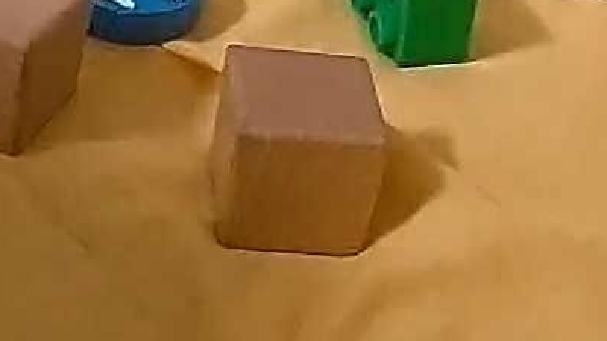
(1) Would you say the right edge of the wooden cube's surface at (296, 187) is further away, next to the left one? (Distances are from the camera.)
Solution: Yes
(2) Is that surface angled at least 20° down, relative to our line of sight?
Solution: Yes
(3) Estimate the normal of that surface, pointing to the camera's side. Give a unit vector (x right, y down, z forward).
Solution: (0.15, 0.50, -0.85)
